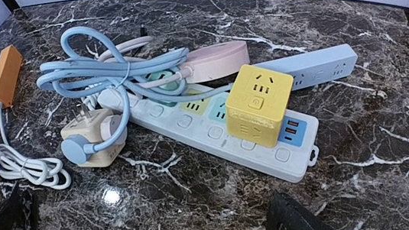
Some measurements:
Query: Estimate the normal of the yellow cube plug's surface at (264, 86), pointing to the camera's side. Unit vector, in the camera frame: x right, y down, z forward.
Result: (-0.13, -0.52, -0.85)
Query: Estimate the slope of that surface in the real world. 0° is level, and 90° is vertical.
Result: 1°.
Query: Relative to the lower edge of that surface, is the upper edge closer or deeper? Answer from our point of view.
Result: Deeper.
